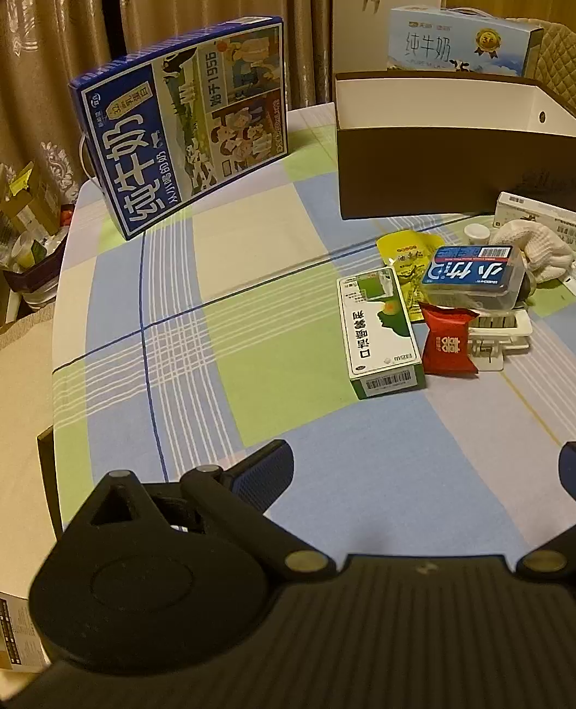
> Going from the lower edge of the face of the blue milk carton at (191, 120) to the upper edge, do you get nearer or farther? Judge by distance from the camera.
Nearer.
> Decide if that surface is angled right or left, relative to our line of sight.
Right.
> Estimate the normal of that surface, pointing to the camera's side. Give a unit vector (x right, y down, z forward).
[0.62, 0.58, -0.53]
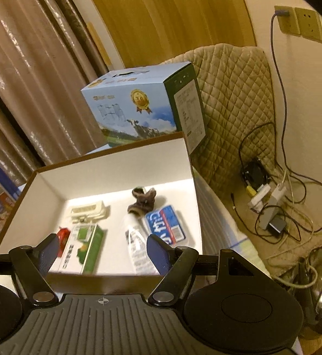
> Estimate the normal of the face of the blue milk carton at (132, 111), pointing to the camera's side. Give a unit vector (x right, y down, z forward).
[-0.57, 0.64, -0.51]
